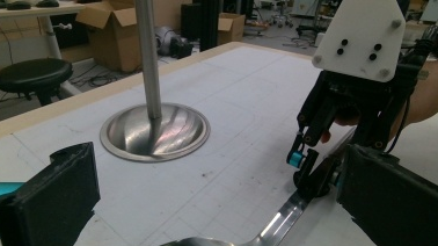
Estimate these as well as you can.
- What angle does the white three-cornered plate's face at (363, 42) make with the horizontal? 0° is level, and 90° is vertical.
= 61°
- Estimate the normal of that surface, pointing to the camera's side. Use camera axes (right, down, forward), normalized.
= (-0.38, -0.04, -0.92)
